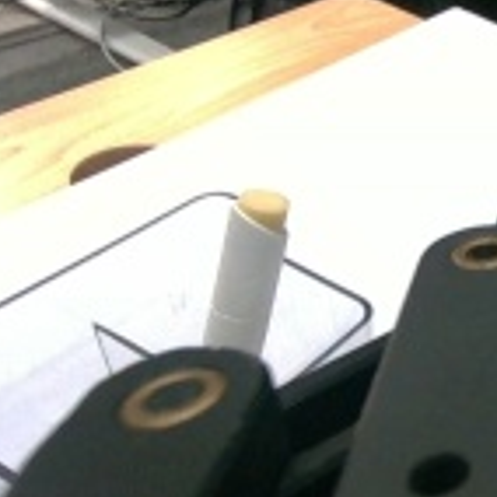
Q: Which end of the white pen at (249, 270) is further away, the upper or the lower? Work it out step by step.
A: Ends: upper (266, 190); lower (232, 353)
Axis, lower to upper (right, down, forward): (0.15, -0.86, -0.49)
Result: Lower.
